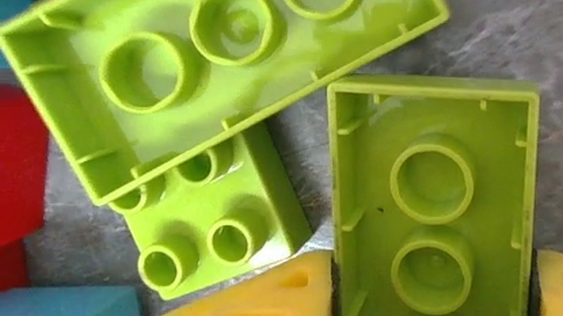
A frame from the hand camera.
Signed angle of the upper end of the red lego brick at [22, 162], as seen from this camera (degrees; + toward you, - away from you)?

19

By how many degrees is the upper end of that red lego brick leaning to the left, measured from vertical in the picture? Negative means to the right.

1

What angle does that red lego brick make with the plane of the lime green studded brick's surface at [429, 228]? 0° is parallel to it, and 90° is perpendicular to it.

0 degrees

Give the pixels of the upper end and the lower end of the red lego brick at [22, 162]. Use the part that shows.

[21, 85] and [22, 241]

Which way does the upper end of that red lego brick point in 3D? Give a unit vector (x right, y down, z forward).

(0.05, -0.94, -0.33)

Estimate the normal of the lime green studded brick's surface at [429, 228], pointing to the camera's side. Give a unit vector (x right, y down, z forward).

(-0.41, 0.29, -0.87)

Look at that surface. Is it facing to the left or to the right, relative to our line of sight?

to the left

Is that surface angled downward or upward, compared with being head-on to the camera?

downward

